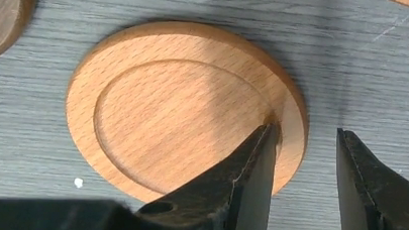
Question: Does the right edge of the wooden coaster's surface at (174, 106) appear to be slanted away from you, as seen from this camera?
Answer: No.

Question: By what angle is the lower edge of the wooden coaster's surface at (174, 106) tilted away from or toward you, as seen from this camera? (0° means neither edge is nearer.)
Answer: Away by 37°.

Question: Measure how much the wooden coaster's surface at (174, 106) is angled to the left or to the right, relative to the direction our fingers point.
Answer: Right by 3°.

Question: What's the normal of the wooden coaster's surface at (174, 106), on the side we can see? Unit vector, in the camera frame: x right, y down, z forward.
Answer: x=-0.16, y=0.61, z=-0.78

